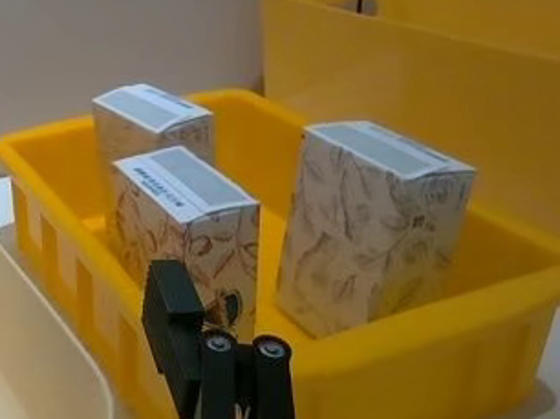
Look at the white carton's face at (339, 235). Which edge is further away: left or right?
The left edge.
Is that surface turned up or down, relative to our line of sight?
Down.
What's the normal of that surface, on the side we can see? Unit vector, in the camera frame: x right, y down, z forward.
[-0.77, 0.17, -0.61]
